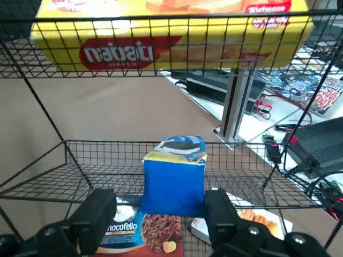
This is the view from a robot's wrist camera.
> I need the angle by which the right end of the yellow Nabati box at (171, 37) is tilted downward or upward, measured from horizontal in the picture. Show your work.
Ends: right (310, 34); left (32, 42)
Result: Upward by 2 deg.
